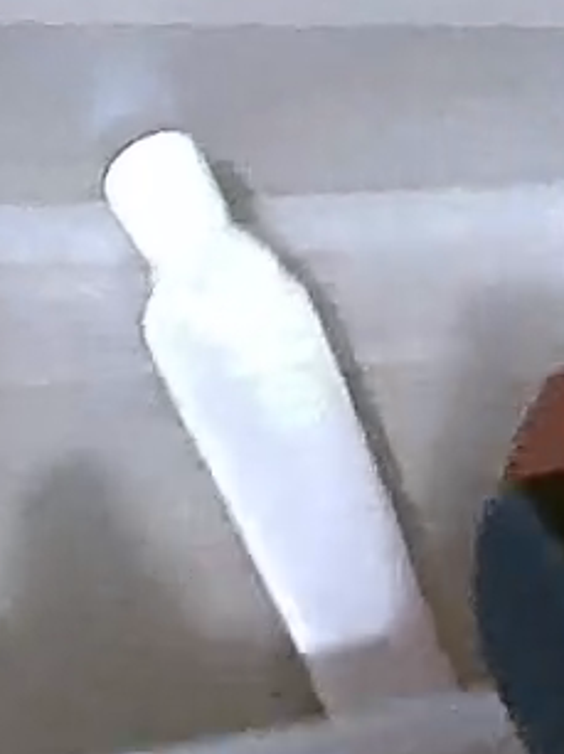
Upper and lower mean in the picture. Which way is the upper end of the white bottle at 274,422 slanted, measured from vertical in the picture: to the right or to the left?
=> left
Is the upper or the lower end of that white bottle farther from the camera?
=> upper
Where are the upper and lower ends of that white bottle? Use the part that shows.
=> 136,139 and 406,706
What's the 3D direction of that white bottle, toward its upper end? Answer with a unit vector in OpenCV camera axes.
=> [-0.41, -0.81, 0.41]
